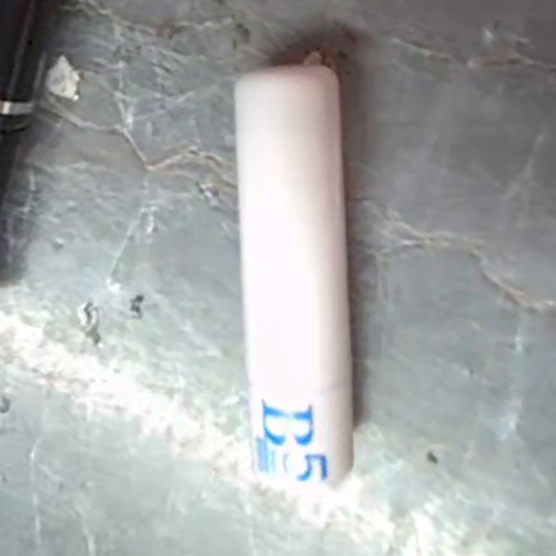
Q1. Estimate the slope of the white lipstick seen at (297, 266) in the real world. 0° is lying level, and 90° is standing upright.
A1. 8 degrees

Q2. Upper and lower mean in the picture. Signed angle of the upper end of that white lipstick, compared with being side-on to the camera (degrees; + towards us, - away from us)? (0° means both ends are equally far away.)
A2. 6

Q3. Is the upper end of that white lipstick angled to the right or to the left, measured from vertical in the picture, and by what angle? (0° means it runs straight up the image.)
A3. Left by 3 degrees

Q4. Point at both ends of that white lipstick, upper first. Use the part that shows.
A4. (286, 56) and (308, 488)

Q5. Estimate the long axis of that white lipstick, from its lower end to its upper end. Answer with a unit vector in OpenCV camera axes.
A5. x=-0.06, y=-0.99, z=-0.11

